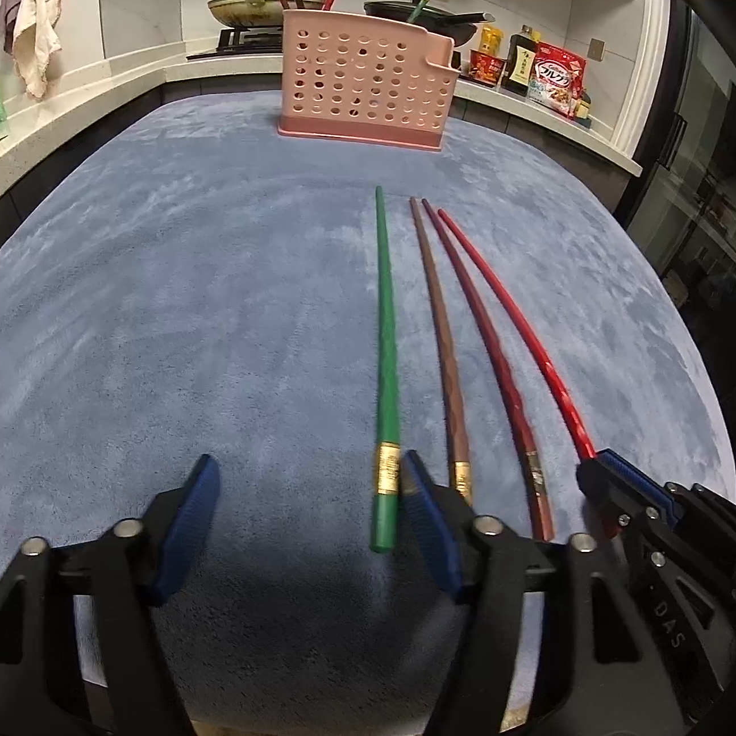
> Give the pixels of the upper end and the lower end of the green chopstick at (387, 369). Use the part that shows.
(377, 186) and (381, 552)
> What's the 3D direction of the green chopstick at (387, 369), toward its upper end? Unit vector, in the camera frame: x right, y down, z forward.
(0.02, -0.82, 0.57)
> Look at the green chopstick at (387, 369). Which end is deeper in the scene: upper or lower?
upper
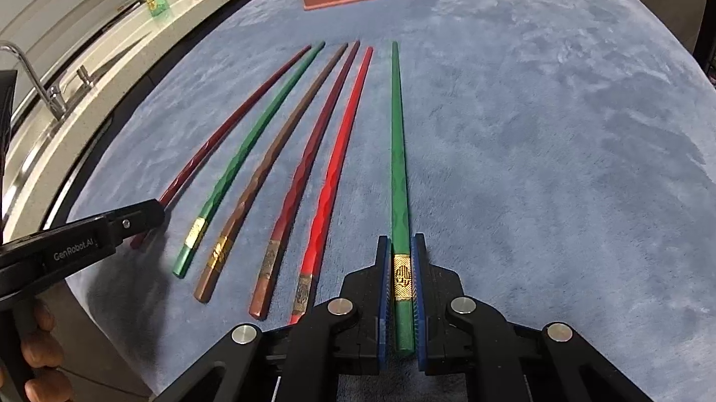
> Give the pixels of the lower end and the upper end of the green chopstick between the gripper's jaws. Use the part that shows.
(405, 355) and (394, 41)
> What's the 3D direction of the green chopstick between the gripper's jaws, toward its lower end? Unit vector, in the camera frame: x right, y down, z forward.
(-0.06, 0.80, -0.60)
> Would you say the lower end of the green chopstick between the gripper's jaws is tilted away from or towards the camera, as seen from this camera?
towards
